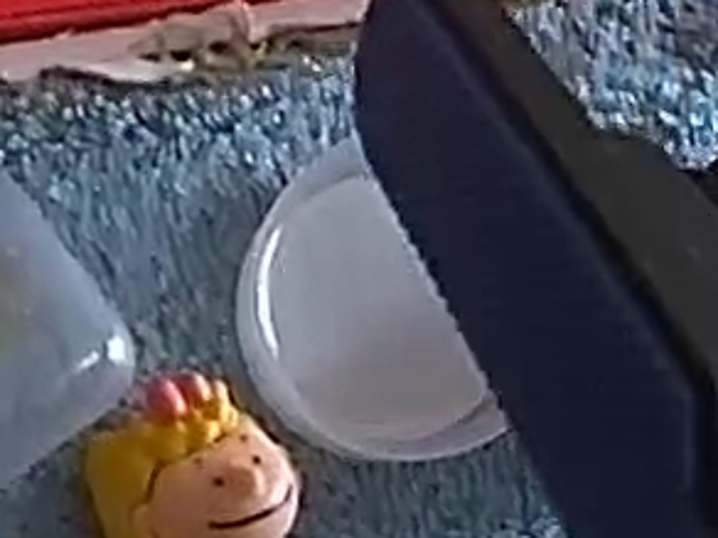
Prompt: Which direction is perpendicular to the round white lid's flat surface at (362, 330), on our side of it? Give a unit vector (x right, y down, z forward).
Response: x=0.38, y=-0.24, z=-0.89

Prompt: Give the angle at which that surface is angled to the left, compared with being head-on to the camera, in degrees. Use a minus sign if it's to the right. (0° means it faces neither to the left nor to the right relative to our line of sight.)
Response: -23

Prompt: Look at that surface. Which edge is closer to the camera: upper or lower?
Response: lower

